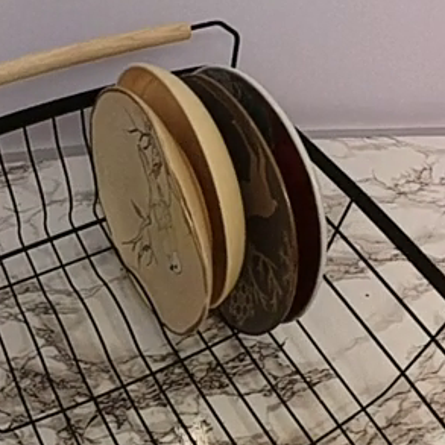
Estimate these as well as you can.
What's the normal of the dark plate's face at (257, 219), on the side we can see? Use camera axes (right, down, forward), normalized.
[-0.78, 0.37, -0.51]

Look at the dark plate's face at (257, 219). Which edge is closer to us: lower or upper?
Upper.

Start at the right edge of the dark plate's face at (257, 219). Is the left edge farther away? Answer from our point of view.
Yep.

